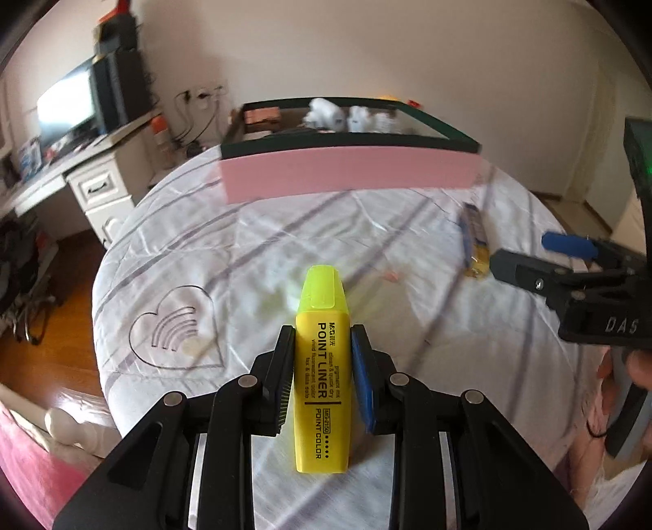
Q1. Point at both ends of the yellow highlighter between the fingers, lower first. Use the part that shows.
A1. x=321, y=474 and x=322, y=264

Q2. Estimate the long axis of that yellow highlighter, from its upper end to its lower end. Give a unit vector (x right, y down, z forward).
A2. (0.01, 0.83, -0.55)

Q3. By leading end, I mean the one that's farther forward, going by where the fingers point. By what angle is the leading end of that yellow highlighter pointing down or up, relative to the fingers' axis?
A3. up by 42 degrees

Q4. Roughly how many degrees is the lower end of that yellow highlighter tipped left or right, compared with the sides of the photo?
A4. 0 degrees

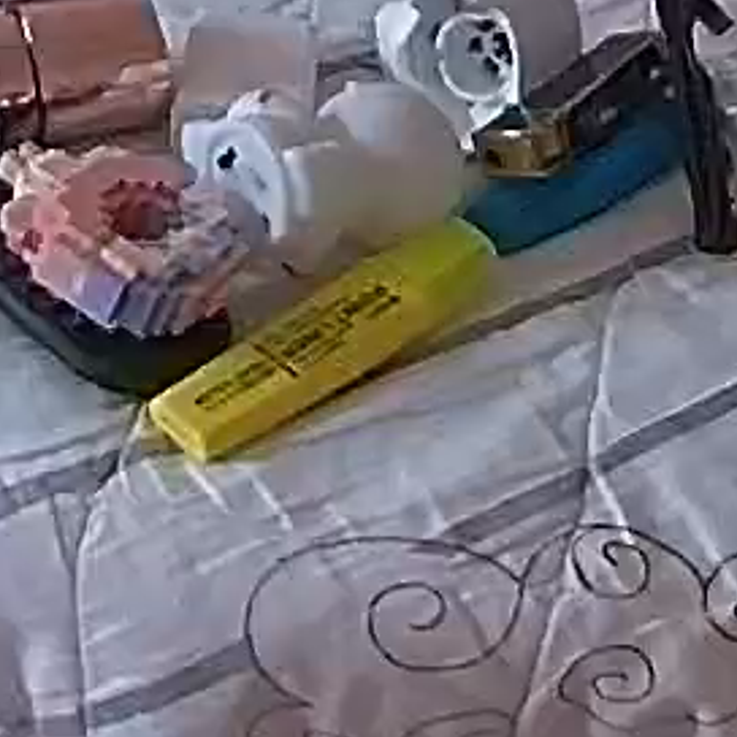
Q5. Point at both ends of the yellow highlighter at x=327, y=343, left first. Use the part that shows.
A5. x=163, y=439 and x=487, y=238

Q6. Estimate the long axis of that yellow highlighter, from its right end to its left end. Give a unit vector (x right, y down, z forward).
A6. (-0.72, 0.53, -0.45)

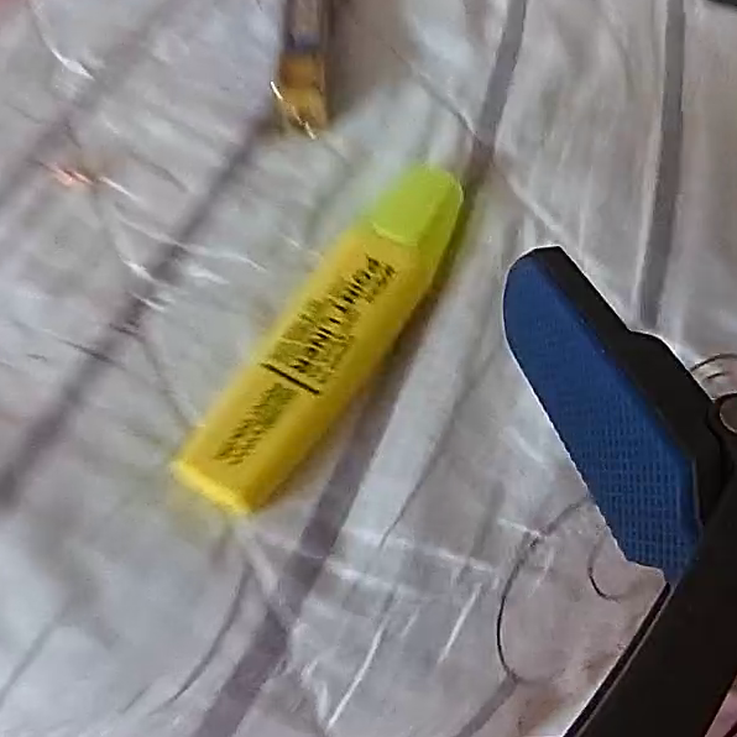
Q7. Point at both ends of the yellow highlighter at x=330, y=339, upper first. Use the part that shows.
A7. x=446, y=171 and x=203, y=497

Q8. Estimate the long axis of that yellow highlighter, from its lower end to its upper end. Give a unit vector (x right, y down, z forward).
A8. (0.51, -0.77, 0.39)

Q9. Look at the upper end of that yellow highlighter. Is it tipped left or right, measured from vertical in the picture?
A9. right

